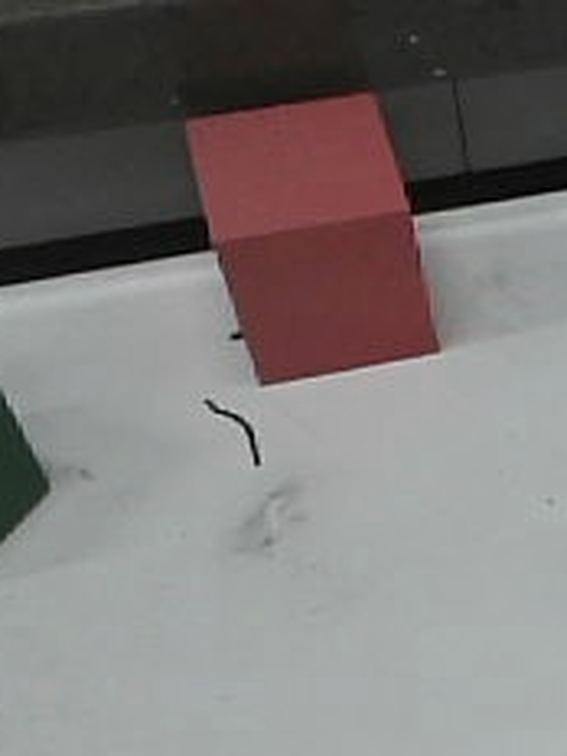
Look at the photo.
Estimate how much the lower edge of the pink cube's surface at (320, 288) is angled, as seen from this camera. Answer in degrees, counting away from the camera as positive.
41
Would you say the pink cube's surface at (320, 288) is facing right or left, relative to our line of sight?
Right
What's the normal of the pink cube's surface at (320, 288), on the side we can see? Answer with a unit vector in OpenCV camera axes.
x=0.13, y=0.68, z=-0.72
